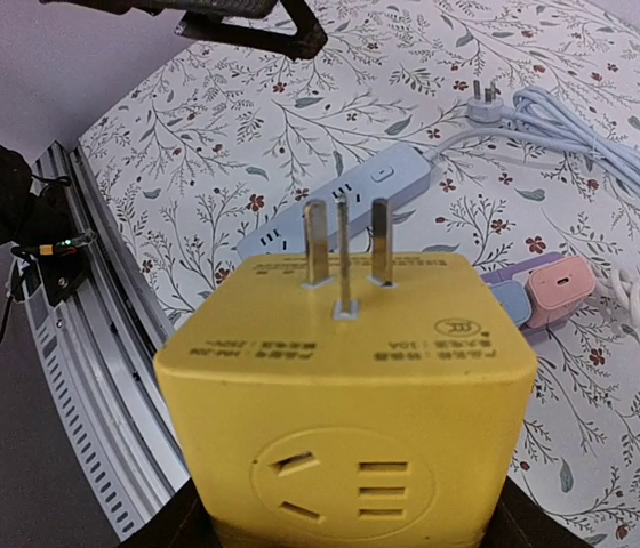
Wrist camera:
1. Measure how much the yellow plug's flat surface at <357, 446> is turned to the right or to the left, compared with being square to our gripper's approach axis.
4° left
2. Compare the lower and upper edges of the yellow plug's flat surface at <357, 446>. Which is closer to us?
upper
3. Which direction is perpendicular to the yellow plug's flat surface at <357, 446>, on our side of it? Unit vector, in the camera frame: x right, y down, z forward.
[-0.11, 0.33, -0.94]
